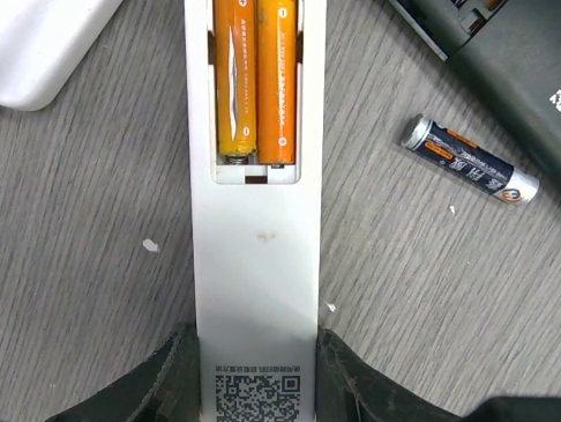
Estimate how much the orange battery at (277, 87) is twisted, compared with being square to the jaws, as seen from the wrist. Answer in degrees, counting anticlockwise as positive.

-2

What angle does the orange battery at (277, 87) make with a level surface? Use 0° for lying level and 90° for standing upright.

1°

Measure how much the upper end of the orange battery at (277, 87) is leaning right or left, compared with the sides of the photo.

right by 2°

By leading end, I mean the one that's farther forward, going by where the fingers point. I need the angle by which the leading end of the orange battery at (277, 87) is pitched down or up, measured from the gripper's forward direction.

up by 53°

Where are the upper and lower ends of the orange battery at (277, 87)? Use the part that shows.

(279, 0) and (275, 164)

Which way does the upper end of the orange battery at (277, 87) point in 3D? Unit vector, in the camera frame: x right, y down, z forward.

[0.03, -1.00, -0.08]

